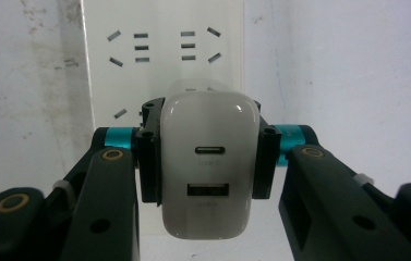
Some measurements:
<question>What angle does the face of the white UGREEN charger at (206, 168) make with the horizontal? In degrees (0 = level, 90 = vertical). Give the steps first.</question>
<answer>Normal (right, down, forward): x=0.07, y=0.25, z=-0.97
Up: x=0.14, y=0.16, z=-0.98
Result: 7 deg.</answer>
